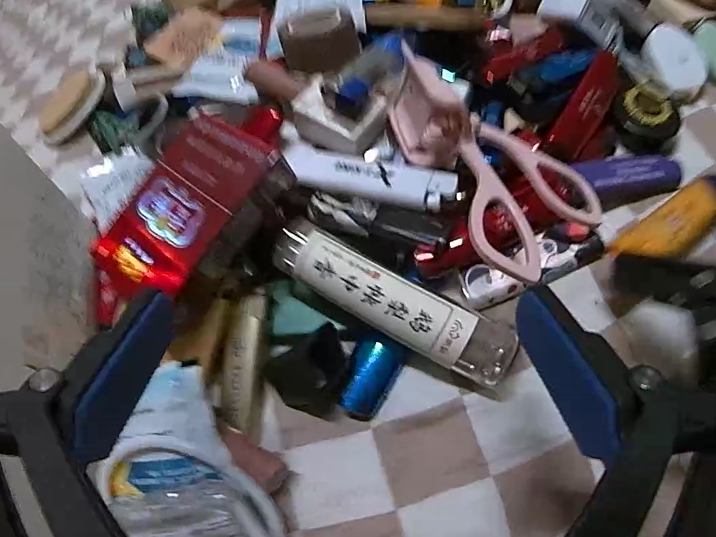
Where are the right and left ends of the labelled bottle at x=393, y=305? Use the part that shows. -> x=508, y=369 and x=279, y=235
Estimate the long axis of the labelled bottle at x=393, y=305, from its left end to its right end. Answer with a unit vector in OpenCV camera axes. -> [0.84, 0.51, -0.20]
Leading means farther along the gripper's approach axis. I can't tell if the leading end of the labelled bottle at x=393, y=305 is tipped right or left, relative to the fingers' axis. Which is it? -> left
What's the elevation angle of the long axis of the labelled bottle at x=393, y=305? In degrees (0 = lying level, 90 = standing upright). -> 7 deg
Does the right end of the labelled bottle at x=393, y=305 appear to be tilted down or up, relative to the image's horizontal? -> down
